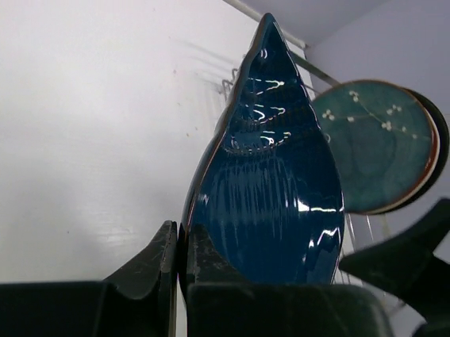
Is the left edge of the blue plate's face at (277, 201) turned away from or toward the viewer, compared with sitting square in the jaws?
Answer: Toward
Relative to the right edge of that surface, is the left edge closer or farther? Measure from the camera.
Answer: Closer
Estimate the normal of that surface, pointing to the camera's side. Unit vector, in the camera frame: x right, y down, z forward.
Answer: (0.58, -0.11, -0.81)
